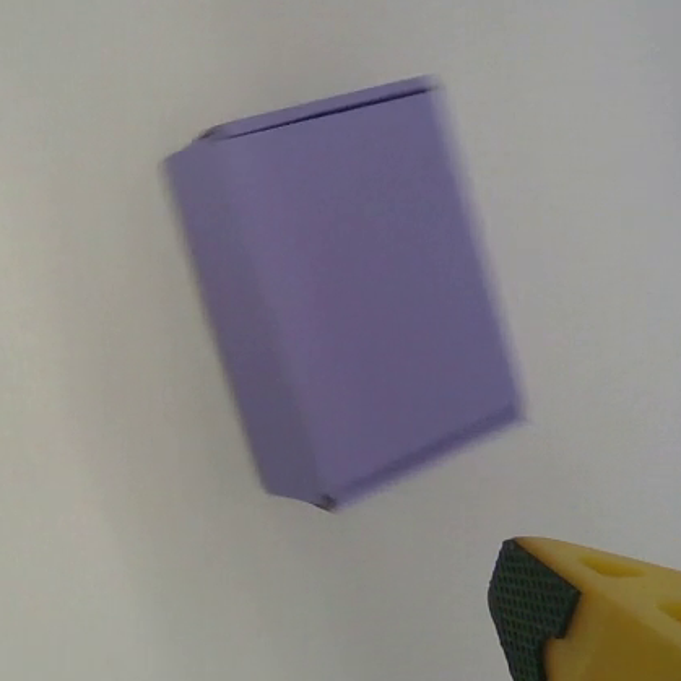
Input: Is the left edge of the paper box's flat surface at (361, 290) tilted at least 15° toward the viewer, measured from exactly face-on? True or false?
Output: true
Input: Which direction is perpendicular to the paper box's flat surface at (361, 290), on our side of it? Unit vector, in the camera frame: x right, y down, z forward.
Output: (0.52, 0.01, -0.85)
